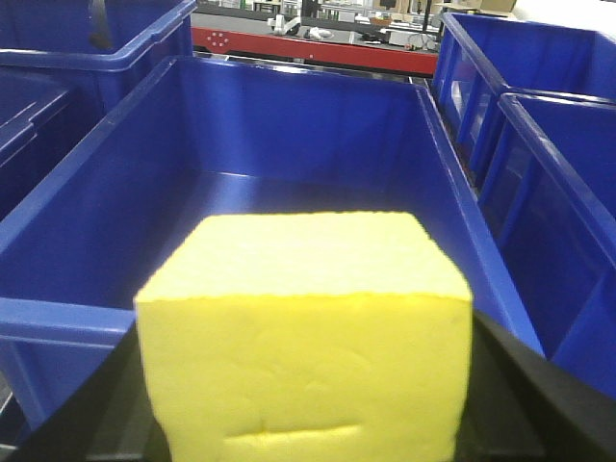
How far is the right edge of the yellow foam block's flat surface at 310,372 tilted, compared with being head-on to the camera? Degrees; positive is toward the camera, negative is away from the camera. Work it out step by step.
Normal (right, down, forward): x=0.07, y=0.40, z=-0.91
Result: -5
